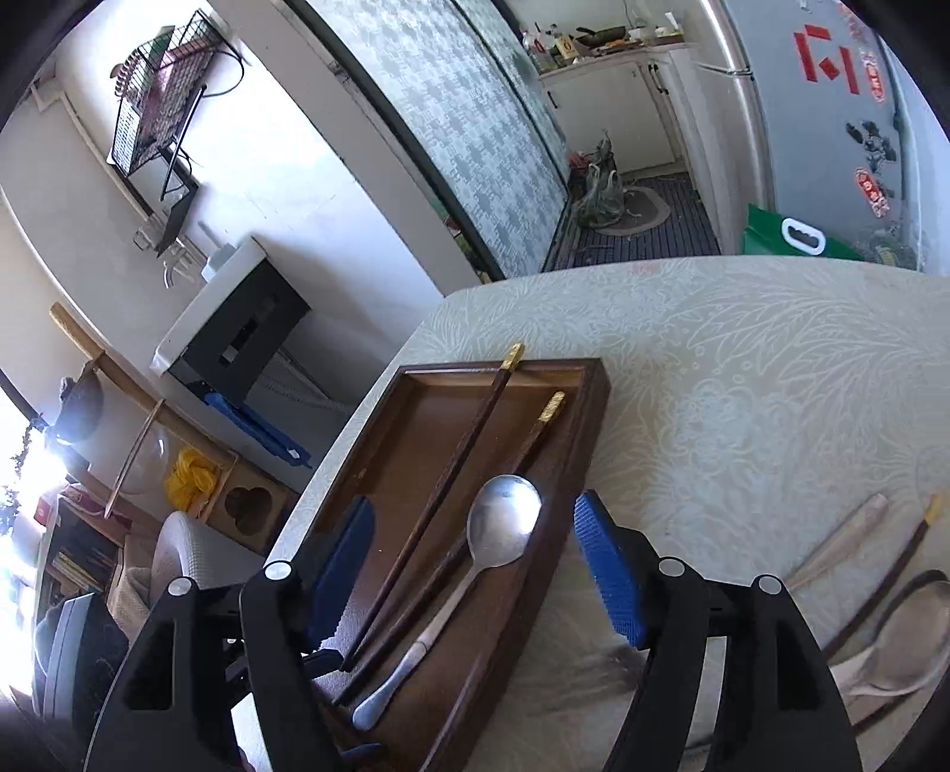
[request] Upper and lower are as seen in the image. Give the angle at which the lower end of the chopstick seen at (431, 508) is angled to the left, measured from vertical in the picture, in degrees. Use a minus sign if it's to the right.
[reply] 29
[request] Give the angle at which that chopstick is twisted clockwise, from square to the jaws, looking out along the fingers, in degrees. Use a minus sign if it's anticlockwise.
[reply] 32
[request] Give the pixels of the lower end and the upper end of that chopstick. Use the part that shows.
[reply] (340, 669) and (521, 342)
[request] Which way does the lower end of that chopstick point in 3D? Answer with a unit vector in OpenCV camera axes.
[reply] (-0.46, 0.82, -0.33)
